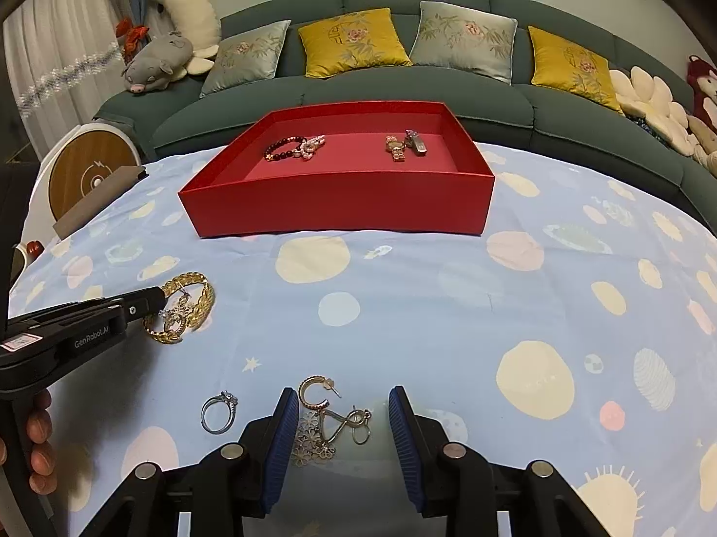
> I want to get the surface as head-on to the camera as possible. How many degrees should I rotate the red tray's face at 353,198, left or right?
turn it 7 degrees right
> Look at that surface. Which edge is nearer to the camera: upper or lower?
upper
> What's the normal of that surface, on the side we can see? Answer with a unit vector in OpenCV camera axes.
(-0.10, 0.70, -0.71)
